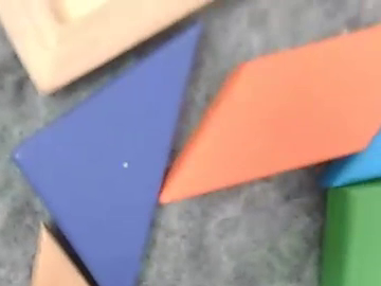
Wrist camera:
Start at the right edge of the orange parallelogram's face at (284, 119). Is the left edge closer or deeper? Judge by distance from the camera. closer
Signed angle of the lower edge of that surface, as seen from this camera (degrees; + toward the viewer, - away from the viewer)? -3
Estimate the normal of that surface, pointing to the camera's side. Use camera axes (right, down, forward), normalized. [0.34, 0.07, -0.94]
